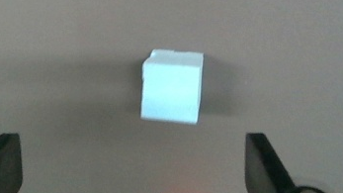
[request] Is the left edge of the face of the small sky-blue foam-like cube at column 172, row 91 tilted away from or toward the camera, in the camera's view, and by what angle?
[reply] 6 degrees away
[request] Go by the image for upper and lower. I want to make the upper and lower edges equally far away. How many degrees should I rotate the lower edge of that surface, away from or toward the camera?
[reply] Turn it 13 degrees toward the camera
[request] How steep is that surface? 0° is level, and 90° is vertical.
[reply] 6 degrees
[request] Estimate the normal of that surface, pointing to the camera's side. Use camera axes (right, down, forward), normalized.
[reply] x=-0.10, y=0.23, z=-0.97
